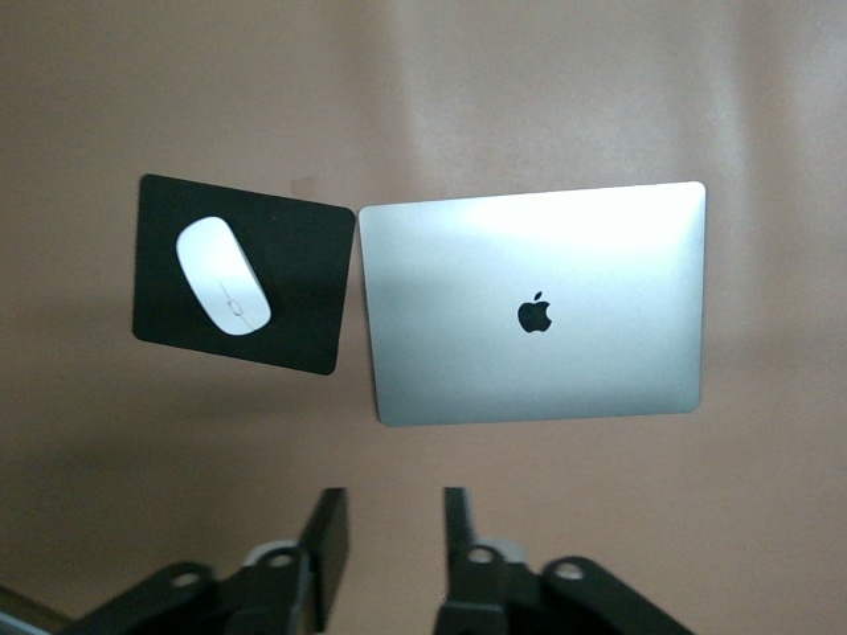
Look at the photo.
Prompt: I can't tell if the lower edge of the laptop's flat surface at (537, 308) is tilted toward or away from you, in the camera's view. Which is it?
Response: Away.

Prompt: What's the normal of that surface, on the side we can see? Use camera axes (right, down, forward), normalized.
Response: x=-0.07, y=0.19, z=-0.98

